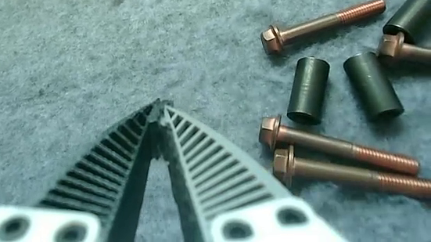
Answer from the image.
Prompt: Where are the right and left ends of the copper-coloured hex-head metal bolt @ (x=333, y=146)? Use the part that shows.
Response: (x=419, y=168) and (x=260, y=127)

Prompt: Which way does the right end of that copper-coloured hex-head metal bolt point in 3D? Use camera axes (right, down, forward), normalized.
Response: (0.95, 0.24, -0.18)

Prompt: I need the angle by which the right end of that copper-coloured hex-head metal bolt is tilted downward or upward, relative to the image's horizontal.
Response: Downward by 14°

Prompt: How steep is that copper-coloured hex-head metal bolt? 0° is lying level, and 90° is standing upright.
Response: 7°

